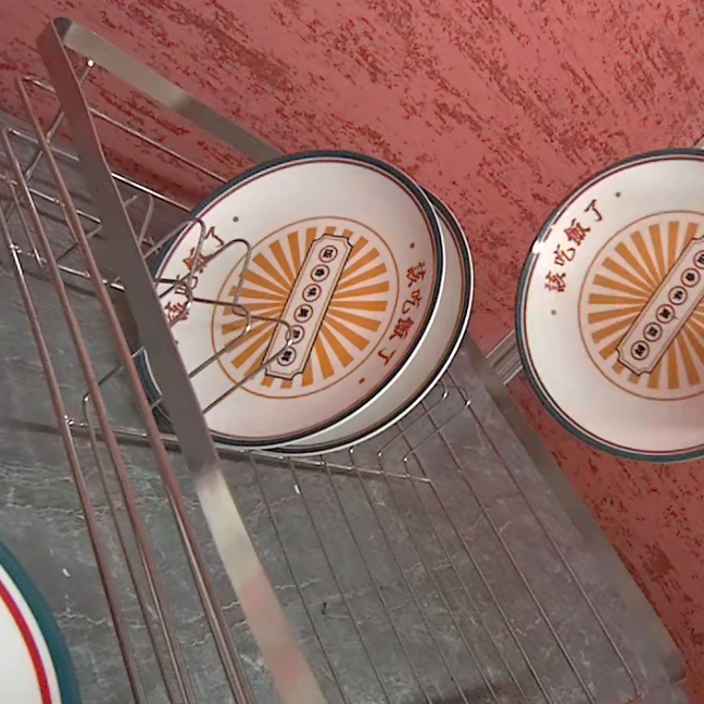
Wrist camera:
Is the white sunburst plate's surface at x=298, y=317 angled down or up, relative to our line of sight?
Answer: up
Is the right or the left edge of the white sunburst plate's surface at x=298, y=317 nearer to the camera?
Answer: right
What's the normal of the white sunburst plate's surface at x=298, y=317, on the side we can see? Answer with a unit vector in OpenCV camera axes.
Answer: x=-0.36, y=-0.44, z=-0.82
